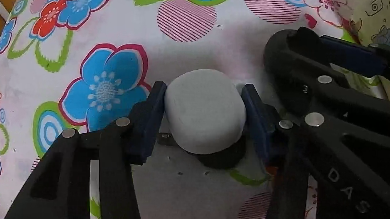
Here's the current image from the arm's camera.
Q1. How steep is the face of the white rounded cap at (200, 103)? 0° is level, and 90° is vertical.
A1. 11°.

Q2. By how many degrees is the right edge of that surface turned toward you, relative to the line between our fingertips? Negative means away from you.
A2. 5

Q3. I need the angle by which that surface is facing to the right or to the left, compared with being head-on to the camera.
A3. 5° left.

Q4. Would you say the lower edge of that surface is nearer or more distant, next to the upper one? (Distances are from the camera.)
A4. Nearer.

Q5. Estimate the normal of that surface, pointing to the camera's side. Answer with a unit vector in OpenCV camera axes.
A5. x=-0.11, y=-0.43, z=-0.90

